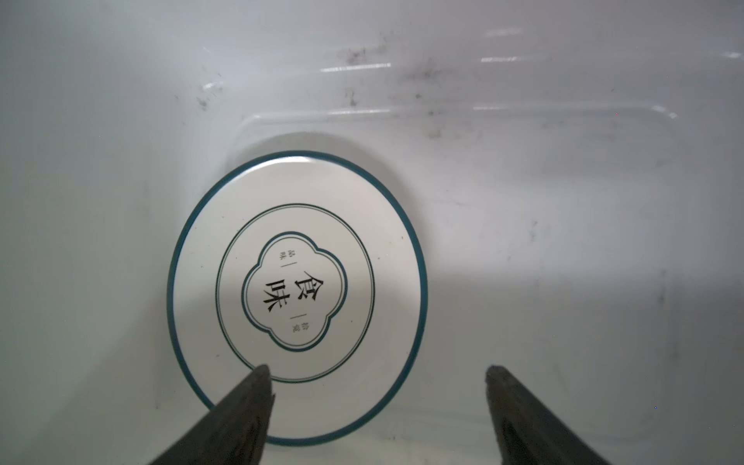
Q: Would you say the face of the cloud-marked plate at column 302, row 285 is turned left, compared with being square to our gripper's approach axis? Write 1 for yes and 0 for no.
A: 1
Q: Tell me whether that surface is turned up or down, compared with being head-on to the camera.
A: Down.
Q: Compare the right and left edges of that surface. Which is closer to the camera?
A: Right.
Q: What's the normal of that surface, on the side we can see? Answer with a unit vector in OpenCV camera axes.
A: x=-0.15, y=0.07, z=-0.99
